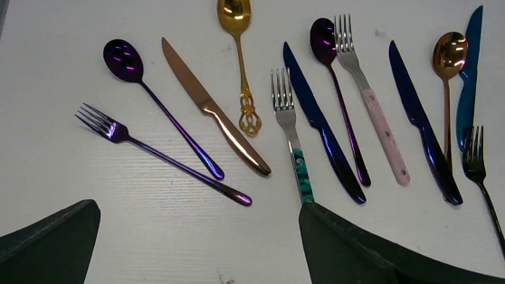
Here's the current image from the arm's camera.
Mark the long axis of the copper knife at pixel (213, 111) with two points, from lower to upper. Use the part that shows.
(266, 176) and (157, 42)
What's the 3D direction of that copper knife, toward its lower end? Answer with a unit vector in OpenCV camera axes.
x=0.61, y=0.75, z=-0.25
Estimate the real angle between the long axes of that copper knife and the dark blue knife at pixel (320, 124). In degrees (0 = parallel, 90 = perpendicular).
17 deg
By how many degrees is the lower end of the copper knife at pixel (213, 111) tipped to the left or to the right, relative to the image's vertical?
to the right by 39 deg
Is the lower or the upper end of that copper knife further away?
the upper end
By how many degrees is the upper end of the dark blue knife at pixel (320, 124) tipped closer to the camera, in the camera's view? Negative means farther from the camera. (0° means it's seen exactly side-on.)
-18
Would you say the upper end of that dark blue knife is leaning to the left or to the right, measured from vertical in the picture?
to the left
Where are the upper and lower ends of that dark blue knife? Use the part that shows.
(281, 45) and (359, 204)
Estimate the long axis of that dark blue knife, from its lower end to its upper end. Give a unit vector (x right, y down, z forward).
x=-0.37, y=-0.87, z=0.33
